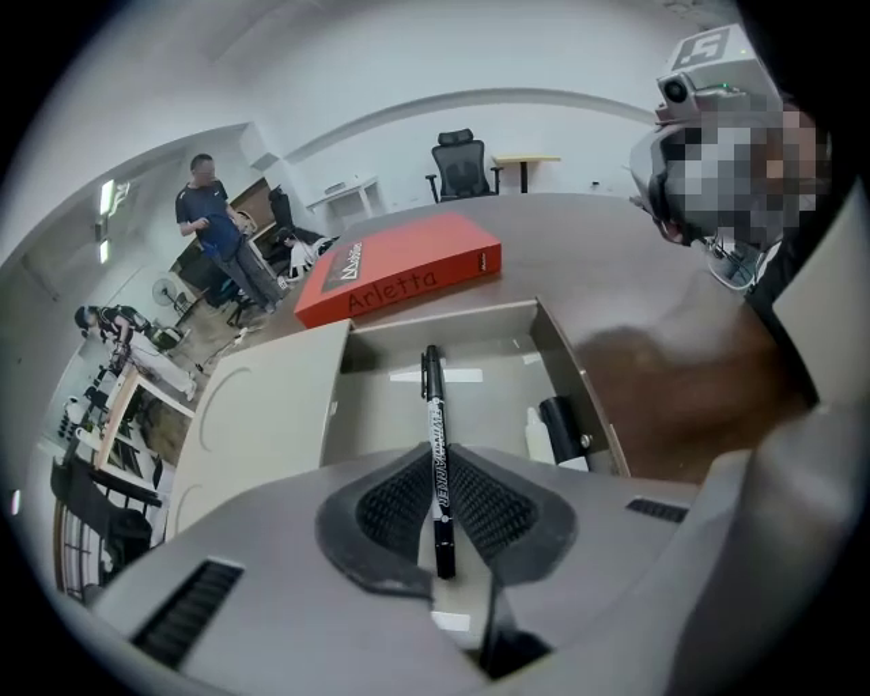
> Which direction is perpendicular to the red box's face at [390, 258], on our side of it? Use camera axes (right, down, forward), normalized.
x=-0.19, y=-0.62, z=-0.76
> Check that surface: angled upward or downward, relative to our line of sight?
up
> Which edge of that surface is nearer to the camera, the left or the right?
right
